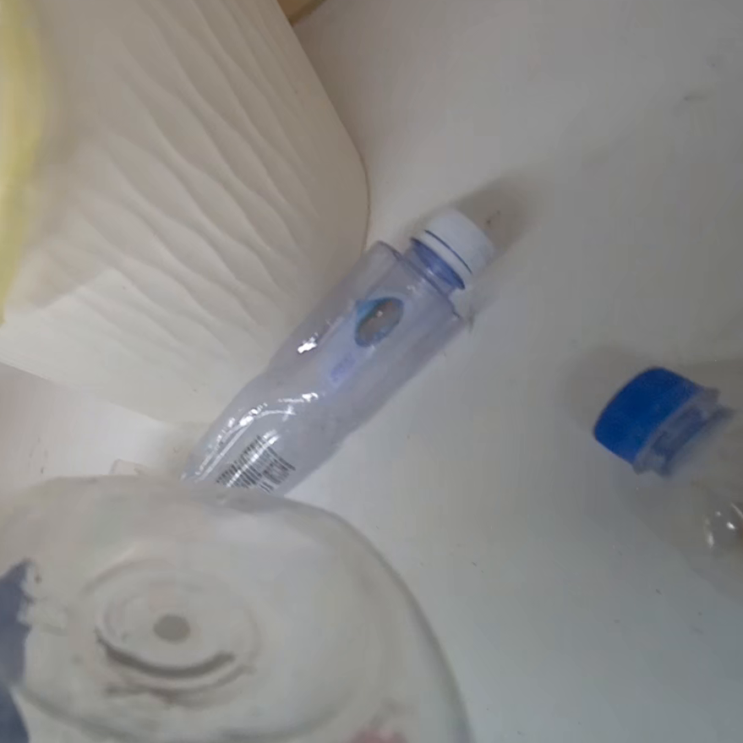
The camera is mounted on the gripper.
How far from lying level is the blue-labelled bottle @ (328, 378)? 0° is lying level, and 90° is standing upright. 3 degrees
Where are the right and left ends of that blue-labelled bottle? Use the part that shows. (480, 229) and (203, 500)
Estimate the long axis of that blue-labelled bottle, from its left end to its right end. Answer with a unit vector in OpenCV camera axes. [0.73, -0.69, 0.02]
